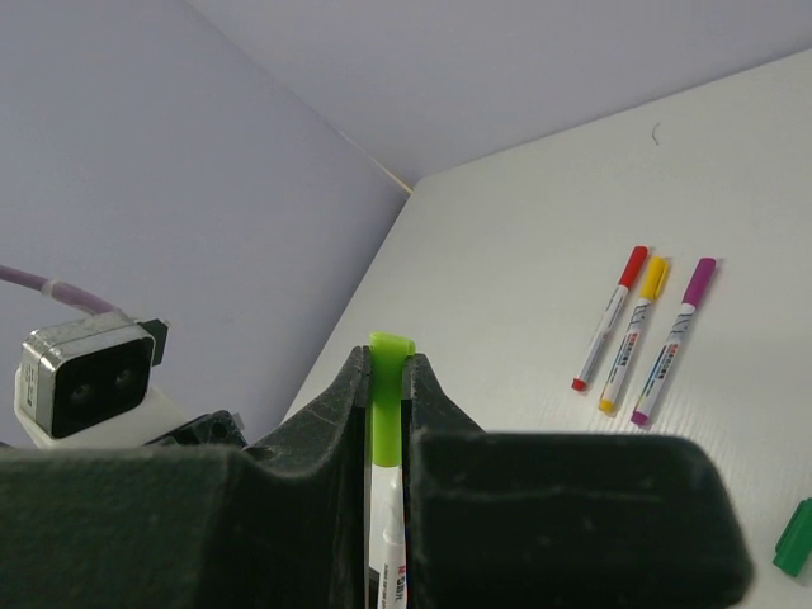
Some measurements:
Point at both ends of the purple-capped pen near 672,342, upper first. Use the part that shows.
709,257 and 636,424

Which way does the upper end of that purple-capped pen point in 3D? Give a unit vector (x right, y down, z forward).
(0.50, -0.85, 0.20)

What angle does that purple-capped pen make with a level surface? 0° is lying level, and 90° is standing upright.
0°.

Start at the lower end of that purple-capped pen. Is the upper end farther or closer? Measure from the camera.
Farther.

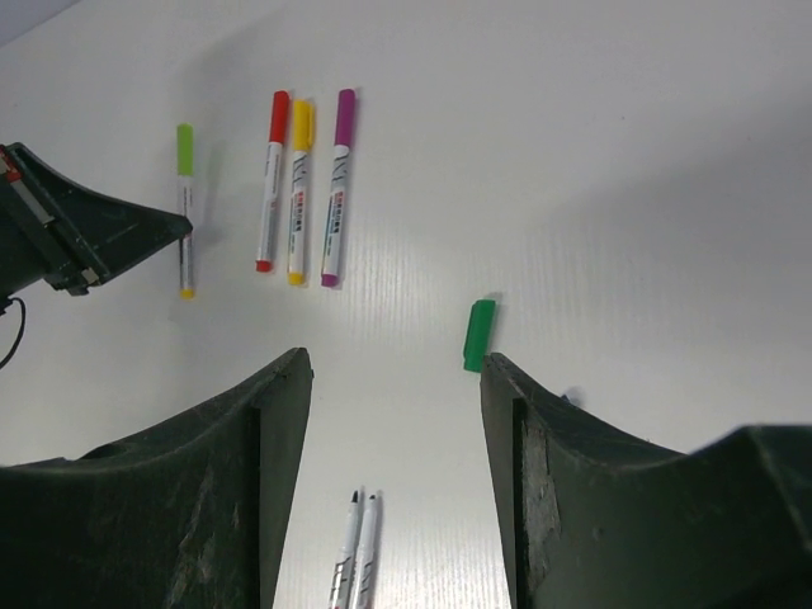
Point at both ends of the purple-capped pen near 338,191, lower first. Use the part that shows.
327,287 and 349,88

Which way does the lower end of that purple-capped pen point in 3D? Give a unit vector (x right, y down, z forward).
(-0.08, 0.99, -0.13)

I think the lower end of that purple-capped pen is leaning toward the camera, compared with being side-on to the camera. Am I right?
Yes.

